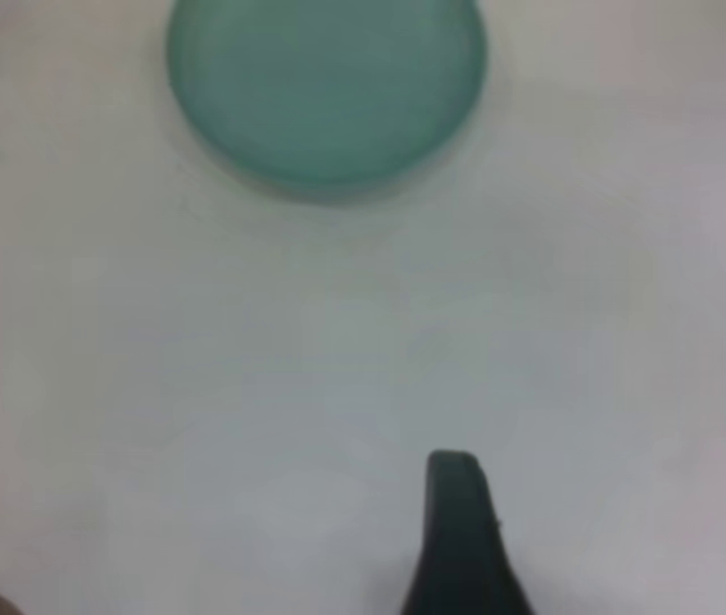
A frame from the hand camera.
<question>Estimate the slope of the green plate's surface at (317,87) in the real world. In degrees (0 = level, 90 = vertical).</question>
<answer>1 deg.</answer>
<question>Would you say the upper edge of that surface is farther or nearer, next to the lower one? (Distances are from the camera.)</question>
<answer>Farther.</answer>
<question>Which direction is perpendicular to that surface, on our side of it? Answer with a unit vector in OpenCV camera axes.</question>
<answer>(0.04, -0.34, -0.94)</answer>
